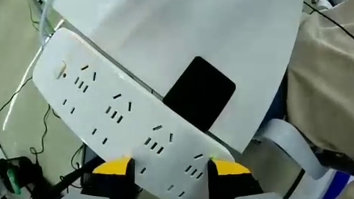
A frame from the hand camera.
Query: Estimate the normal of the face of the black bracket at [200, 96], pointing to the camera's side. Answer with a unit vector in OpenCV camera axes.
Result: [0.08, -0.05, -1.00]
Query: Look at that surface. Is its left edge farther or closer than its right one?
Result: Closer.
